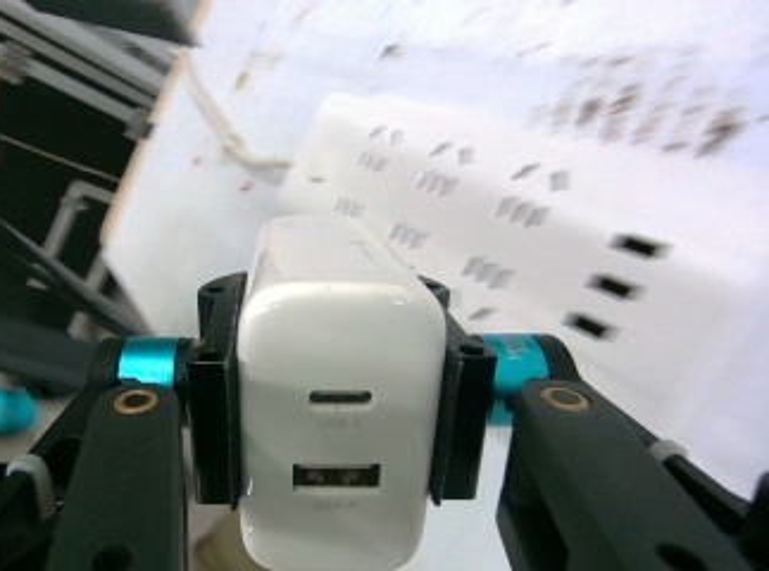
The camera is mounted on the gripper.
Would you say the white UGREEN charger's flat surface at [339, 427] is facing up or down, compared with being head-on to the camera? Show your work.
Normal (right, down, forward): x=0.18, y=0.30, z=-0.94
Result: down
